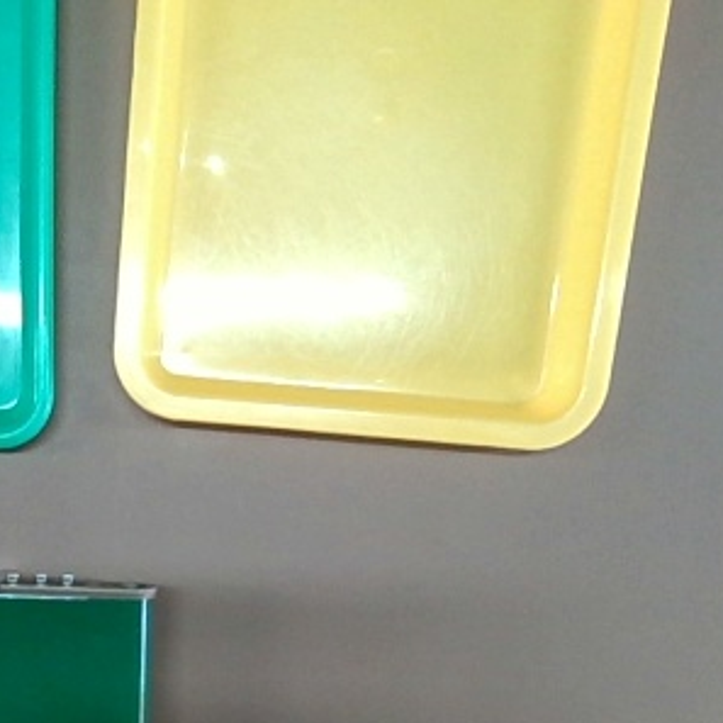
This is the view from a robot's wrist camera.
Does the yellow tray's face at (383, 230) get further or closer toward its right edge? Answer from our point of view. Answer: Further
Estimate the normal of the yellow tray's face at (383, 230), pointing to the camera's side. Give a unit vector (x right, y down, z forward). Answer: (0.17, -0.06, -0.98)
